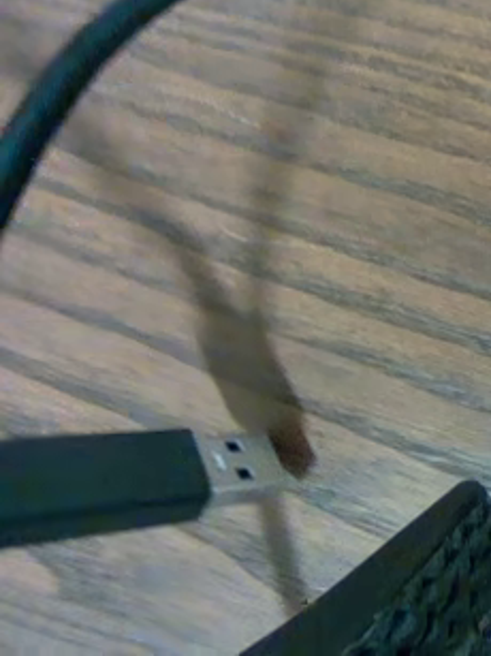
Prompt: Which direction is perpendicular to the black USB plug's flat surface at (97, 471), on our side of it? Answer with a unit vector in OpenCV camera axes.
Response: x=0.64, y=-0.52, z=-0.56

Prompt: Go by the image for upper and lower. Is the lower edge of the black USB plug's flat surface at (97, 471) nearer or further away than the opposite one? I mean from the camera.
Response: Nearer.

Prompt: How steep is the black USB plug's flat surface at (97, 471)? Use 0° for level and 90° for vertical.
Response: 85 degrees.

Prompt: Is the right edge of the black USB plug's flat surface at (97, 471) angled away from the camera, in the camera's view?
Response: Yep.

